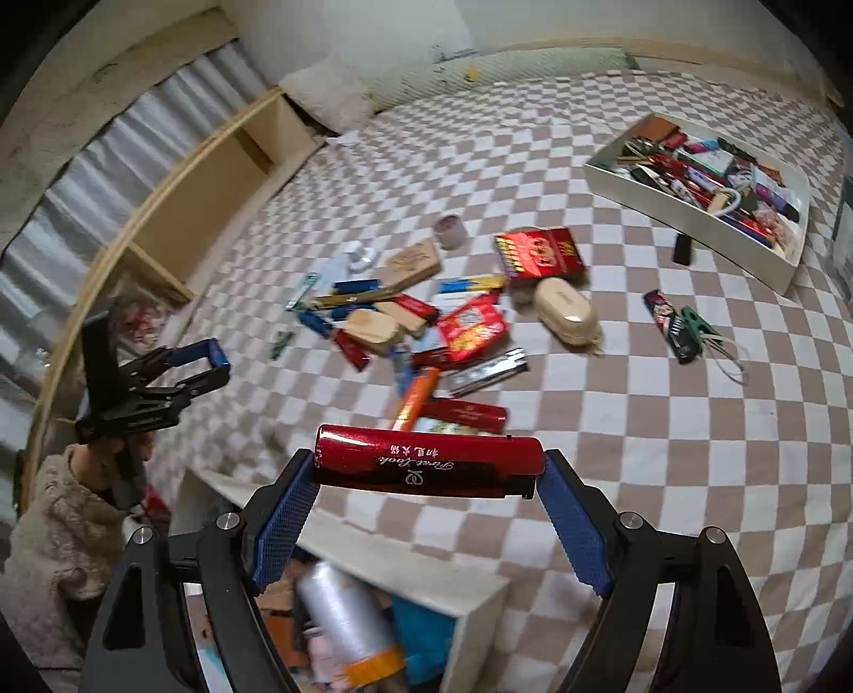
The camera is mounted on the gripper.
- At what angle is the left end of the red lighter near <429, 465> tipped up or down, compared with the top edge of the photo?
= up by 5 degrees
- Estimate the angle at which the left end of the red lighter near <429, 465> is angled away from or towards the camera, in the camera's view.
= away from the camera by 1 degree
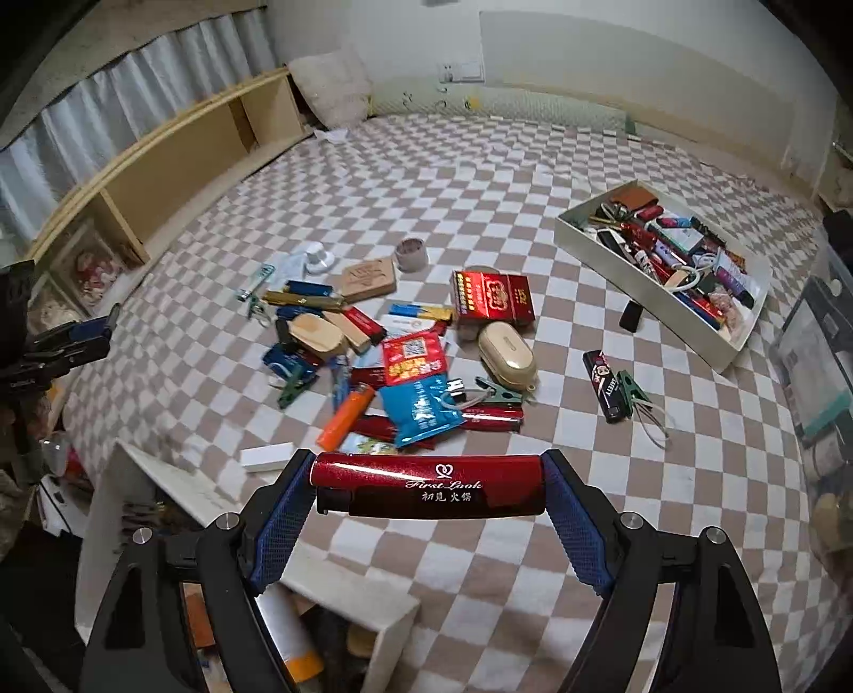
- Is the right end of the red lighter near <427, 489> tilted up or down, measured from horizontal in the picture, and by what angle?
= down by 1 degree
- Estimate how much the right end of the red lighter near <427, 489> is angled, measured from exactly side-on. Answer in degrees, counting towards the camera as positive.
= -5
